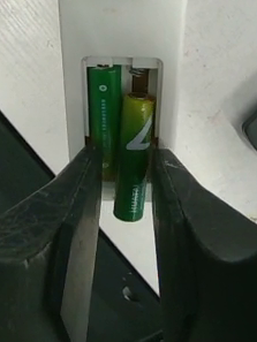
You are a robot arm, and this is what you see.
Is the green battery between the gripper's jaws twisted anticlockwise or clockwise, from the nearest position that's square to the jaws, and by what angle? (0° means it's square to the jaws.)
Clockwise by 5 deg
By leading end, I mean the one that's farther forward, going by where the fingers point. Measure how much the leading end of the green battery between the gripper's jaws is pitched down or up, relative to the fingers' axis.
Up by 61 deg
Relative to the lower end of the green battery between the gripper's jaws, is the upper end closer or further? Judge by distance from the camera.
Closer
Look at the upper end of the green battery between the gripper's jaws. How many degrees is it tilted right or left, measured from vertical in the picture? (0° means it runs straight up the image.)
Right by 5 deg
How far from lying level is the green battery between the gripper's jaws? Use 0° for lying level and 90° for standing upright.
1 deg
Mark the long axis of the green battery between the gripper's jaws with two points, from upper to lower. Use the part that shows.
[139, 93] and [128, 221]
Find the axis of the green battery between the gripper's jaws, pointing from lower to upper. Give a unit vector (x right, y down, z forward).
[0.08, -0.86, -0.50]
